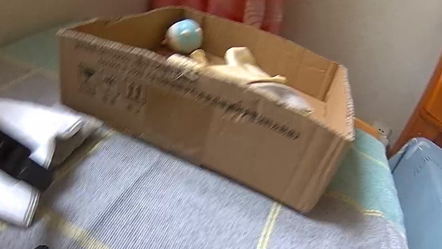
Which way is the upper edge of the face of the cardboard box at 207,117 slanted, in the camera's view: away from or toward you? toward me
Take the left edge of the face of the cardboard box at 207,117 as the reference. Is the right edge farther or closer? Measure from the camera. closer
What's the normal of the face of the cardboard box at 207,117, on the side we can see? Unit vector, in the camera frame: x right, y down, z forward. [-0.33, 0.42, -0.85]
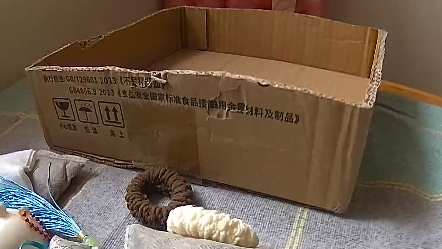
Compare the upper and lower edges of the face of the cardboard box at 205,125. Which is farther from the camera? the lower edge
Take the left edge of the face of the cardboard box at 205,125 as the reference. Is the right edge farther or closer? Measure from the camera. closer
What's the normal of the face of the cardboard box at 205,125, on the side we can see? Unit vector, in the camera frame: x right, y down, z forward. [-0.39, 0.46, -0.80]
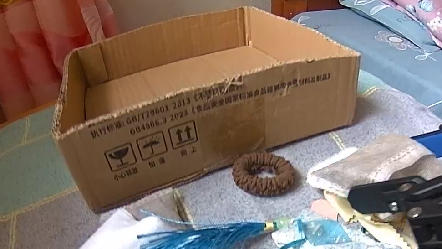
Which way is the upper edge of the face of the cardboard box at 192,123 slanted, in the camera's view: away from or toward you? toward me
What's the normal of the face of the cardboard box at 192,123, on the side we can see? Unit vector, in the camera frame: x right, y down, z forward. [0.37, 0.46, -0.80]
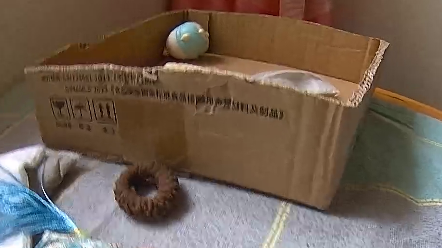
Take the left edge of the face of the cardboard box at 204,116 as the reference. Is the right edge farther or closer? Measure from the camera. closer
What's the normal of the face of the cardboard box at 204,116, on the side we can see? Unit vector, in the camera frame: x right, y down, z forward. [-0.41, 0.42, -0.80]
